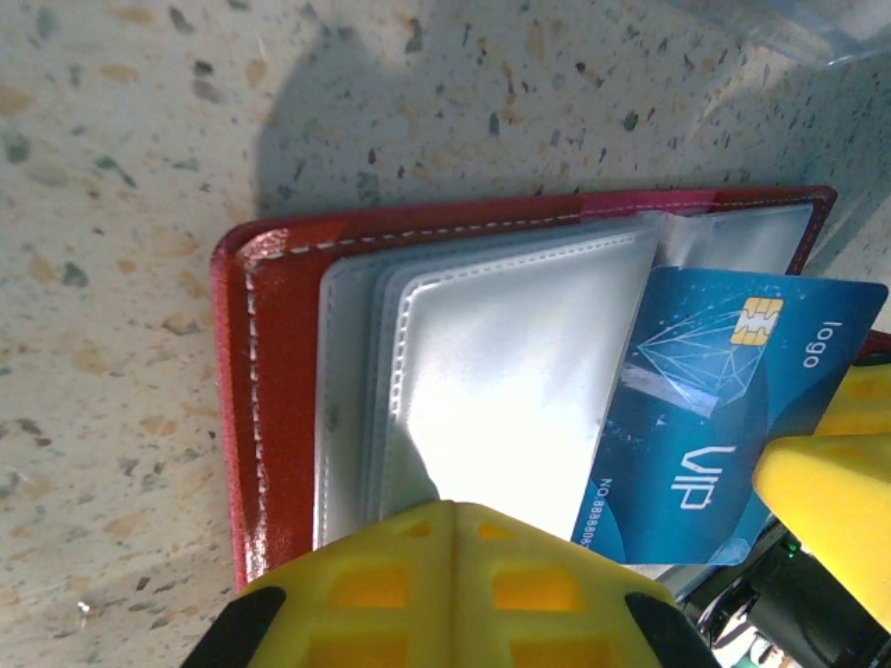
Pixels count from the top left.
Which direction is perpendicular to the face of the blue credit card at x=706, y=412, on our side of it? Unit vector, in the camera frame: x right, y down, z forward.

x=0.09, y=0.44, z=-0.89

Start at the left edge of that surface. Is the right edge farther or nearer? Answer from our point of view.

farther

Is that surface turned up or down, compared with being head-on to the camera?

down

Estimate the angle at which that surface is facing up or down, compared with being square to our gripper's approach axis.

up by 1 deg

